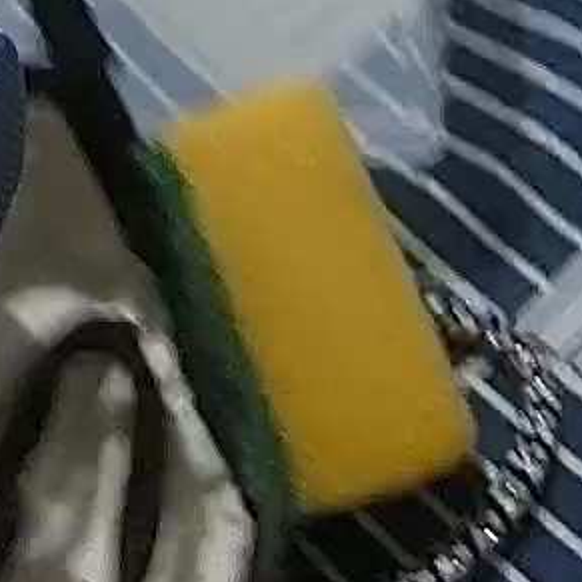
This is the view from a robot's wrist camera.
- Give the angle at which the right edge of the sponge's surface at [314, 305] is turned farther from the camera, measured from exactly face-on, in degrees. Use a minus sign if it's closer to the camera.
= 3
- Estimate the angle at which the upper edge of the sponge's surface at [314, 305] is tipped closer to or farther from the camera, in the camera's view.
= farther by 3°
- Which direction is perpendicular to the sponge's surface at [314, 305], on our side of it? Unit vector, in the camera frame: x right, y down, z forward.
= [0.03, -0.07, -1.00]
